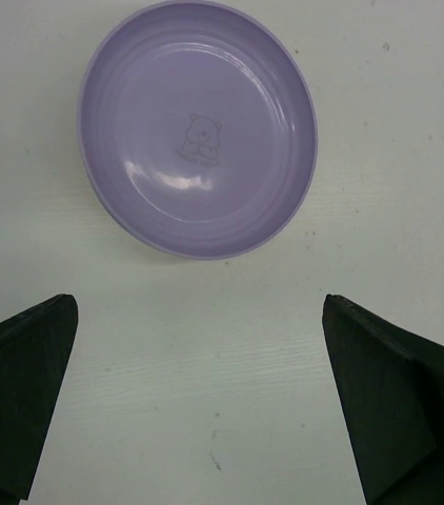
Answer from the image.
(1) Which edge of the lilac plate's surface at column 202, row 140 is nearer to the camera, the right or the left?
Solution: Left
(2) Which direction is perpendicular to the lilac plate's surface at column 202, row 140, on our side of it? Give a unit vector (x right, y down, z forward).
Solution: (0.32, 0.11, -0.94)
